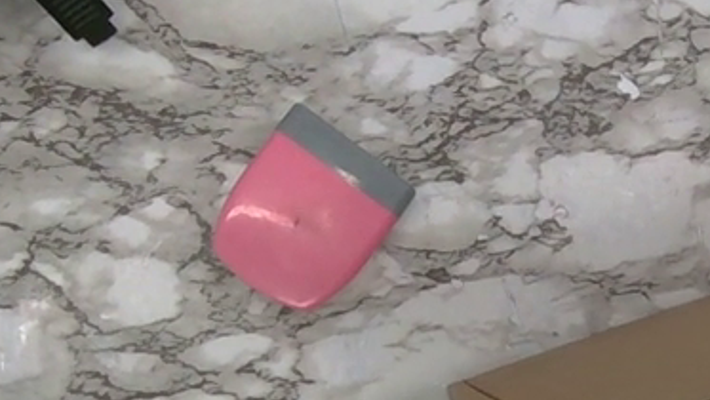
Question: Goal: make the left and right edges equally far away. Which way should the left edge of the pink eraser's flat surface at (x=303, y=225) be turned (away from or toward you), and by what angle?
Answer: turn it toward me by 4°

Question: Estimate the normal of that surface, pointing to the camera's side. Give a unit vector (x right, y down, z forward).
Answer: [-0.02, -0.06, -1.00]

